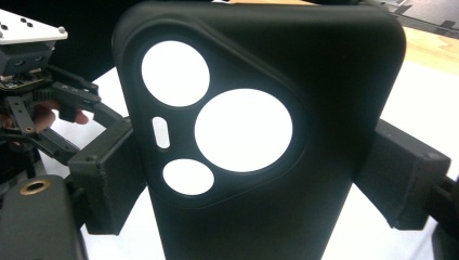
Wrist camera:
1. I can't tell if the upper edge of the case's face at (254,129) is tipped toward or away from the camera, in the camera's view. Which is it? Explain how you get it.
Normal (right, down, forward): (0.00, 0.44, -0.90)
Result: Toward.
